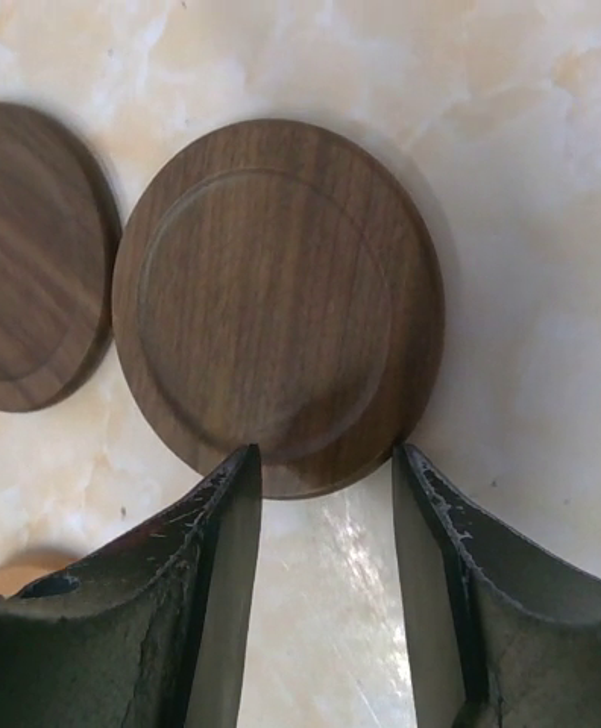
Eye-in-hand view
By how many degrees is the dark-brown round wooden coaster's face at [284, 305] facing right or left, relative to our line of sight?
left by 28 degrees
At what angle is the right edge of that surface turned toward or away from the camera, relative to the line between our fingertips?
toward the camera by 23 degrees
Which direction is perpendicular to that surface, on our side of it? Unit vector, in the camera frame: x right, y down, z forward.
x=-0.44, y=0.11, z=-0.89
